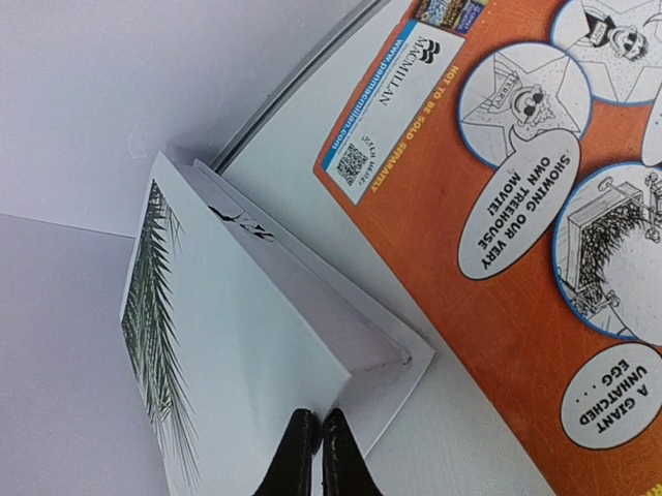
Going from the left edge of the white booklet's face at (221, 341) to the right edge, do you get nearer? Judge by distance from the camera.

Yes

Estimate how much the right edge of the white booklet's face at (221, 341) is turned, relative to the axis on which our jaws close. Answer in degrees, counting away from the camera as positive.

-47

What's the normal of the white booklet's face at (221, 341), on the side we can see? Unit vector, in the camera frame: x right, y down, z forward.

(-0.72, -0.10, -0.69)

